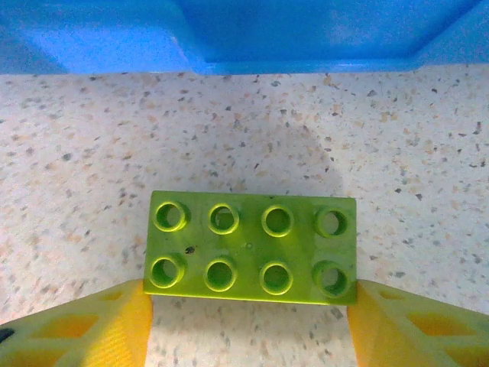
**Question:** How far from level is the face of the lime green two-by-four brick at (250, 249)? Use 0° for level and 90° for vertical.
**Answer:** 4°

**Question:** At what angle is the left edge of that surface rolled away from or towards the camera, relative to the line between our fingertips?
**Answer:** 1° away from the camera

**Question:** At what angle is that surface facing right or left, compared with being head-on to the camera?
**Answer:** 1° left

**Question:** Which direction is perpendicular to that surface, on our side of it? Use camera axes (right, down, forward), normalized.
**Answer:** (-0.04, -0.17, -0.98)

